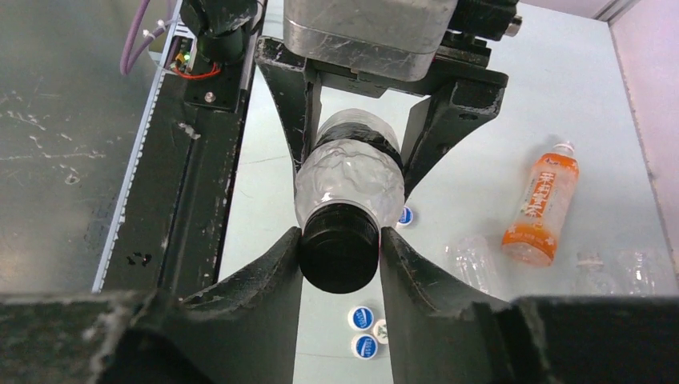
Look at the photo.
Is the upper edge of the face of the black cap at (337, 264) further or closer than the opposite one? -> closer
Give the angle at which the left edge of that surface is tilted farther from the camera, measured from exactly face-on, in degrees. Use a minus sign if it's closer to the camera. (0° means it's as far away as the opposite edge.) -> 3
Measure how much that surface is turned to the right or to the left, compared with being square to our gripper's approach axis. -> left by 1 deg
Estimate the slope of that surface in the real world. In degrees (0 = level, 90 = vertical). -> 43 deg
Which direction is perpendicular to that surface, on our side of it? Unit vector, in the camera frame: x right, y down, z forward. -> [-0.03, 0.37, -0.93]
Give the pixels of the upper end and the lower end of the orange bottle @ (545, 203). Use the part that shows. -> (566, 142) and (524, 262)
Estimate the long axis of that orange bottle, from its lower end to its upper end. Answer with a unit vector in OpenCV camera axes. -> [0.51, -0.77, 0.39]
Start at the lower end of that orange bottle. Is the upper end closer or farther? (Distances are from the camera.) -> farther
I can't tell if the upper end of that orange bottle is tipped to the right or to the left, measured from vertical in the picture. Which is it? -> right
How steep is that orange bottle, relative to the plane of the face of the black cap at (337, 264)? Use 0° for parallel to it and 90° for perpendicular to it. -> 42 deg
